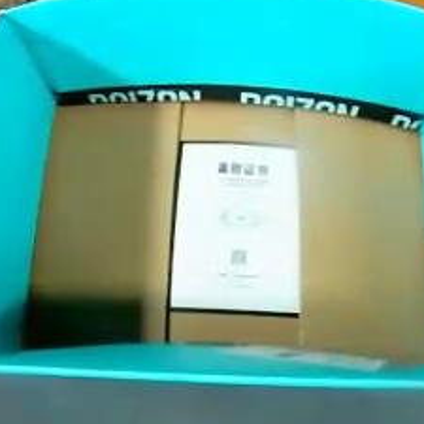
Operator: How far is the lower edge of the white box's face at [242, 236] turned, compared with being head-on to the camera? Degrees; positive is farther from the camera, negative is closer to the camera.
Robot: -17
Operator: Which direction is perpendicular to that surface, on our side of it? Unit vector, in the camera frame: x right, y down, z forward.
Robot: (-0.05, -0.35, -0.94)
